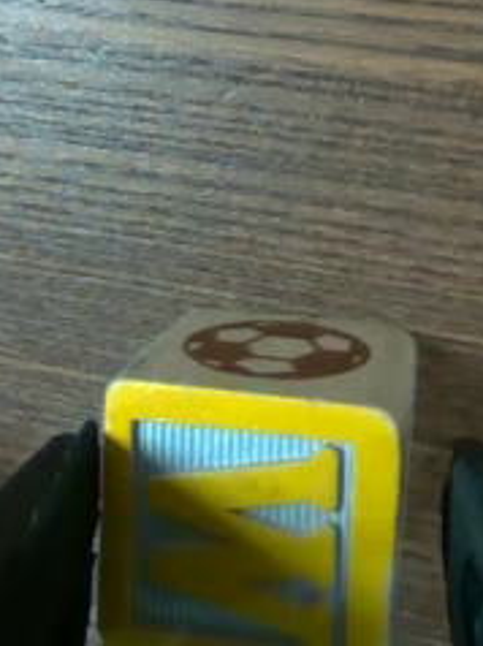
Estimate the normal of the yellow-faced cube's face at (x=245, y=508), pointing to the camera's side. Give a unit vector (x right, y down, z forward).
x=-0.16, y=0.21, z=-0.96
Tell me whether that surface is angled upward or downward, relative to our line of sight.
down
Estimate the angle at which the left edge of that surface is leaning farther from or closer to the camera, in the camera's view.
10 degrees farther
